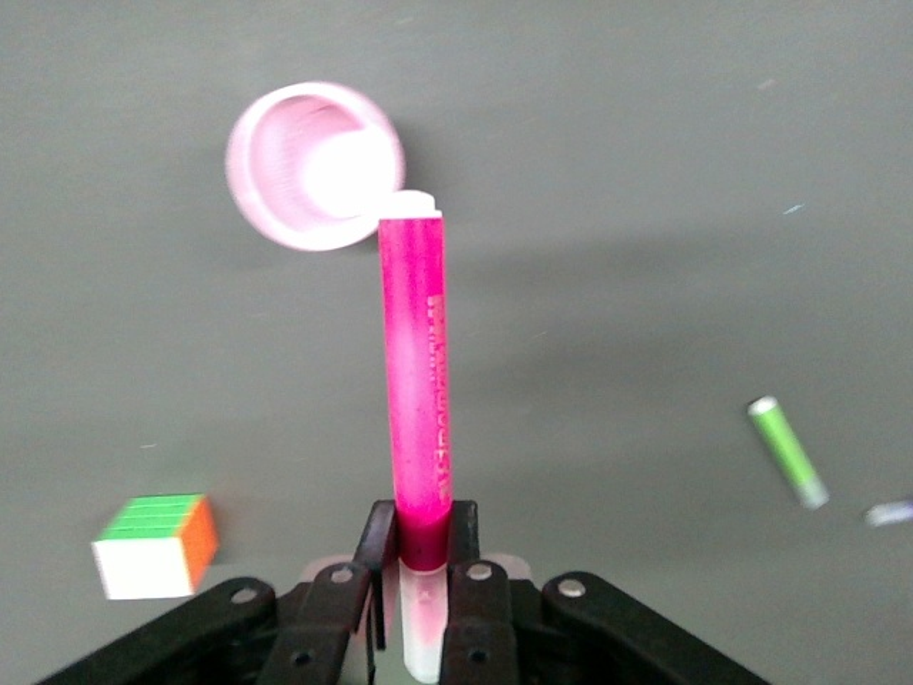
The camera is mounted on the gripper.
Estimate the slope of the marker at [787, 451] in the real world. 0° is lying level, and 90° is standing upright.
2°.

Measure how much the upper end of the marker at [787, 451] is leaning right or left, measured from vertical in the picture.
30° left.

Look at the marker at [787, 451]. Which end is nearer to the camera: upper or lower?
The upper end.

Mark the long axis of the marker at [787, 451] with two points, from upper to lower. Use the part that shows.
[758, 399] and [819, 507]

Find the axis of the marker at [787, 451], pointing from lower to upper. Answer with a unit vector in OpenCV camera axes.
x=-0.59, y=-0.74, z=-0.32

